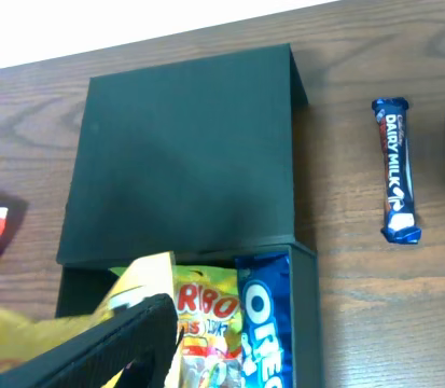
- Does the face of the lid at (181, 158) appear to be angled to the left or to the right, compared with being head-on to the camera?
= Left
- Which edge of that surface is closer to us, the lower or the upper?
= Lower
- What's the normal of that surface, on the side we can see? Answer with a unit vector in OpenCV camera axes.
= (-0.44, -0.30, -0.85)
